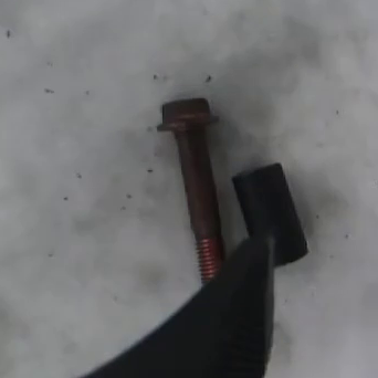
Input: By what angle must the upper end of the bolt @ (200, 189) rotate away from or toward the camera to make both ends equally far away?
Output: turn it away from the camera by 1°
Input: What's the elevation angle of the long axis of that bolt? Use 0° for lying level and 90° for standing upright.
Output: 2°
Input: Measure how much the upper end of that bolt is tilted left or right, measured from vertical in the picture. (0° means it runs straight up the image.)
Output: left by 10°
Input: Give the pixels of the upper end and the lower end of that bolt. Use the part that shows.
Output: (184, 99) and (215, 280)
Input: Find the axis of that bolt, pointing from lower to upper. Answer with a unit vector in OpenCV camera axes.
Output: [-0.18, -0.98, -0.02]
